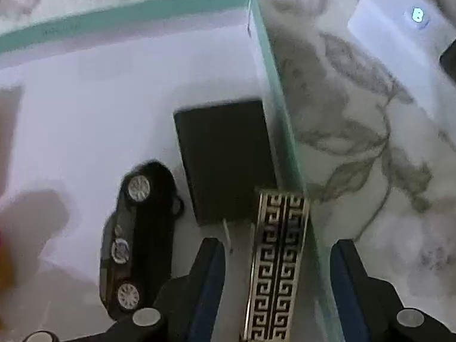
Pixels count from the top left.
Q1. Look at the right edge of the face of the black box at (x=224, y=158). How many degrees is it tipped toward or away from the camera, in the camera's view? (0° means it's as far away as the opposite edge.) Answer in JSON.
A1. {"direction": "away", "degrees": 4}

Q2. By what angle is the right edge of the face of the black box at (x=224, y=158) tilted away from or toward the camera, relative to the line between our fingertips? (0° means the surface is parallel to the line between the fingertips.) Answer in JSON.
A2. {"direction": "away", "degrees": 11}

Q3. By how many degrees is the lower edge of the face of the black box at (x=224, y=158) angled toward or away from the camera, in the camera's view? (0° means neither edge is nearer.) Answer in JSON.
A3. {"direction": "toward", "degrees": 14}

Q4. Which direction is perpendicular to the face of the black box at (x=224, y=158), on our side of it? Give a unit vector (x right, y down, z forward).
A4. x=0.07, y=-0.21, z=-0.97

